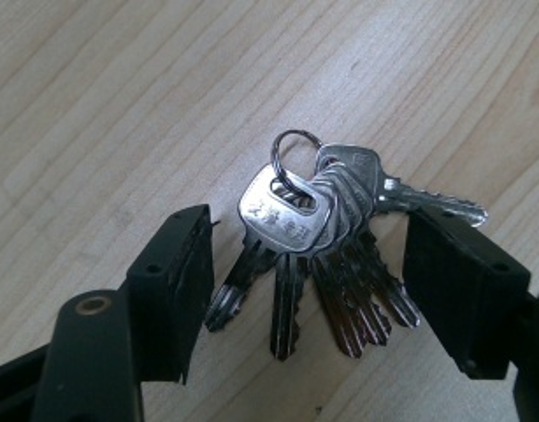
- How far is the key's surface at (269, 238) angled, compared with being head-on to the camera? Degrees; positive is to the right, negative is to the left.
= -7
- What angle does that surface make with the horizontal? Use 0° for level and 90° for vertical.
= 5 degrees
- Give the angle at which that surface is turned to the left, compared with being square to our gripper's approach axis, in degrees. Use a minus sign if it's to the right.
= 7
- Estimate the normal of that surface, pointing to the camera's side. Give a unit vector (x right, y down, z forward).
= x=-0.12, y=-0.14, z=-0.98
